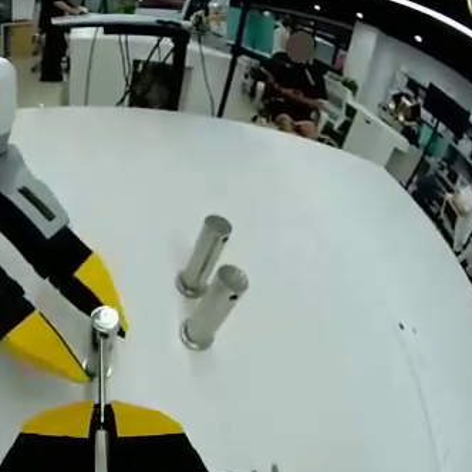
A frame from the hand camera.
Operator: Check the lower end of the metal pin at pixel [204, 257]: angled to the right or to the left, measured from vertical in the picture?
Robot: Left
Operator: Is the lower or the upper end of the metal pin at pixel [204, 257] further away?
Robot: Lower
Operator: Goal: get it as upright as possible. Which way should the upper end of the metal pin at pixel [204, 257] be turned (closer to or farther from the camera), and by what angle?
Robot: Turn it closer to the camera by 1°
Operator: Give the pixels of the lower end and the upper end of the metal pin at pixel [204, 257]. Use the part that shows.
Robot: [185, 295] and [222, 218]
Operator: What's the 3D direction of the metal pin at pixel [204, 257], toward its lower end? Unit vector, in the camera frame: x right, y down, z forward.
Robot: (-0.40, 0.72, 0.57)
